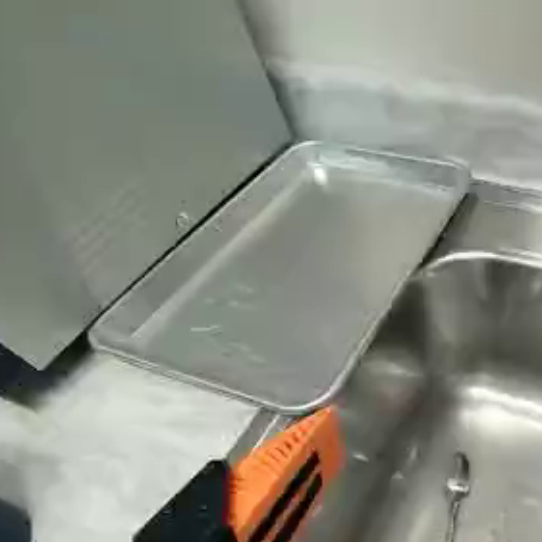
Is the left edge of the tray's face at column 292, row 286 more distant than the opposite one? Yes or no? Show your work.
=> Normal (right, down, forward): (-0.37, -0.69, -0.62)
Result: Yes
